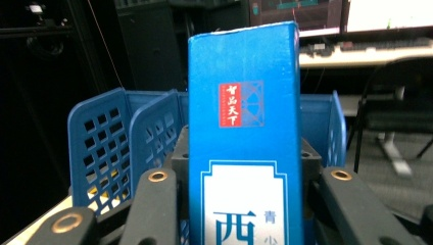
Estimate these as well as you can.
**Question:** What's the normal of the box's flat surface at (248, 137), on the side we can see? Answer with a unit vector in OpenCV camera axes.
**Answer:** (-0.23, -0.03, -0.97)

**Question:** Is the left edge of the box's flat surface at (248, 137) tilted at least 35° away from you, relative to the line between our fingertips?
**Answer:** No.

